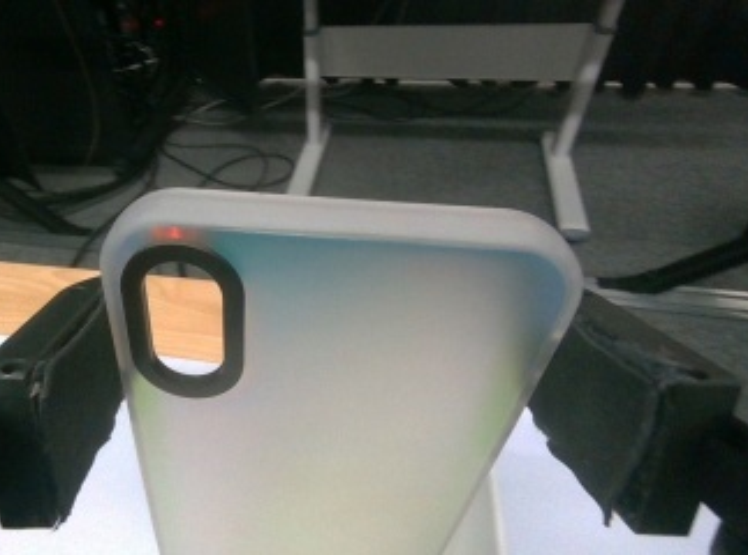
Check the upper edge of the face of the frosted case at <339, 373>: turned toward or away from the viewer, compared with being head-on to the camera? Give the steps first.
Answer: Normal (right, down, forward): [0.15, 0.53, -0.83]
Result: toward the viewer
